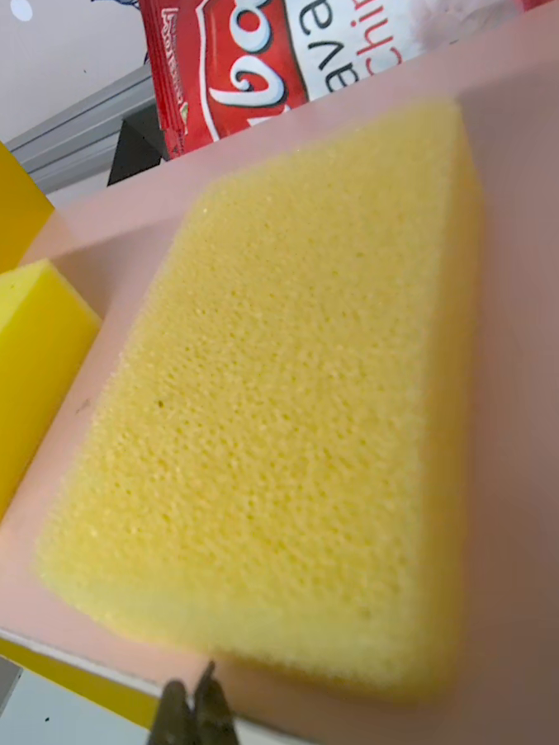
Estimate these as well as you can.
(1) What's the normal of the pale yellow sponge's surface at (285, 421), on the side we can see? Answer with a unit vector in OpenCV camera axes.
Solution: (-0.41, -0.59, -0.70)
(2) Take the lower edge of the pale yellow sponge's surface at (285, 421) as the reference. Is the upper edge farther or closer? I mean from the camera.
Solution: farther
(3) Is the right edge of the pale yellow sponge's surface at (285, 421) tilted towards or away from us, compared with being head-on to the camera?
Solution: towards us
